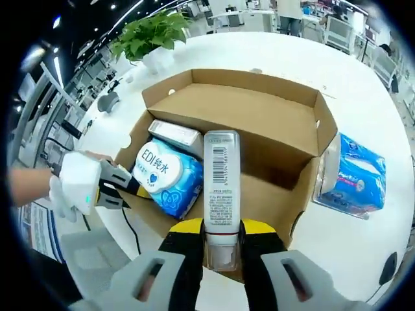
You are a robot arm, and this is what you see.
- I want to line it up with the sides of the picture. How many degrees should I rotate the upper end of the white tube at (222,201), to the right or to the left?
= 0 degrees
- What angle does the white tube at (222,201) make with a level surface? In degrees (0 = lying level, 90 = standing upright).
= 18 degrees
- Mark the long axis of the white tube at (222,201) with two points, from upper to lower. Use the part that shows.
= (221,130) and (222,270)
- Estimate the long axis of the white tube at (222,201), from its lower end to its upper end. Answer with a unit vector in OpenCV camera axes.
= x=0.00, y=-0.99, z=0.13
